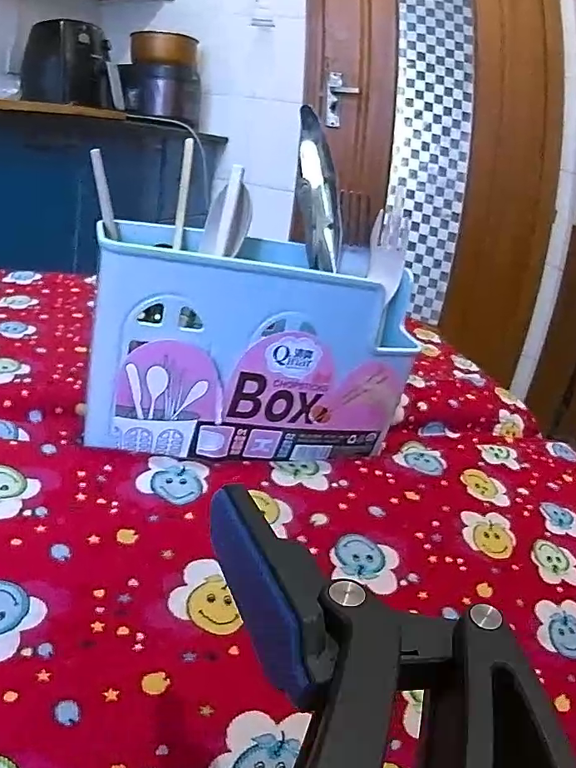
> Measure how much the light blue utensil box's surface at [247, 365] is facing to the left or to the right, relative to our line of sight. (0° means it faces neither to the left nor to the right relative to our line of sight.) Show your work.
Normal (right, down, forward): [0.33, 0.47, -0.82]
Result: to the right by 17 degrees
